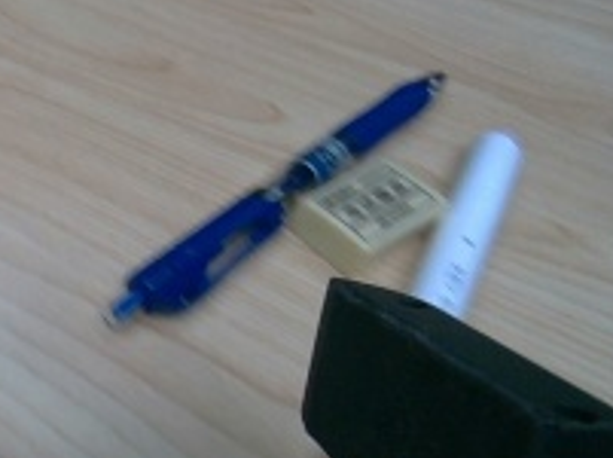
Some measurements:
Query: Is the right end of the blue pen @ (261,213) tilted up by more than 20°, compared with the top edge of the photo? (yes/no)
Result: yes
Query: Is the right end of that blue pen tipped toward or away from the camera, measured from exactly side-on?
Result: away
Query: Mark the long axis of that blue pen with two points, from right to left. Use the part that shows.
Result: (441,72) and (113,328)
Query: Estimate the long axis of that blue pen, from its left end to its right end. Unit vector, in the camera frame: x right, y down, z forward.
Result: (0.54, -0.49, 0.68)
